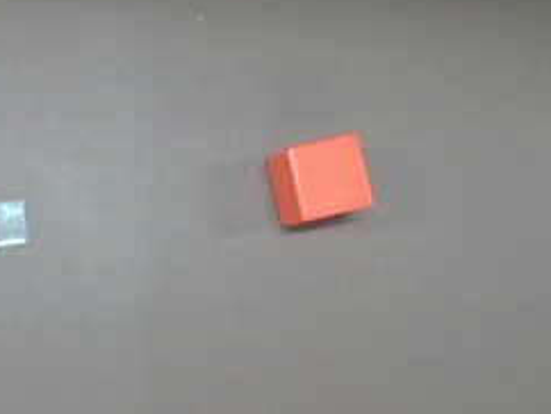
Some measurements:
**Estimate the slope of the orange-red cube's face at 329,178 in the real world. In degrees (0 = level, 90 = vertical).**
2°

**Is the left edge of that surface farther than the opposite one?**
no

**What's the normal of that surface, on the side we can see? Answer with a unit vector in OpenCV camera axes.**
x=0.25, y=-0.10, z=-0.96

